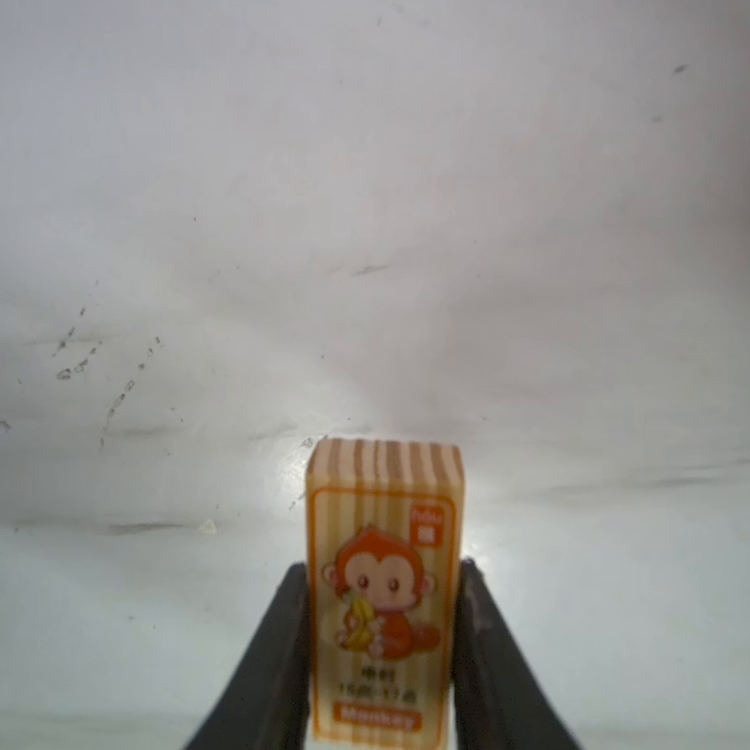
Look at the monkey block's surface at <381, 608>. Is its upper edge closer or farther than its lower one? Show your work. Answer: Normal (right, down, forward): [-0.08, 0.24, -0.97]
Result: closer
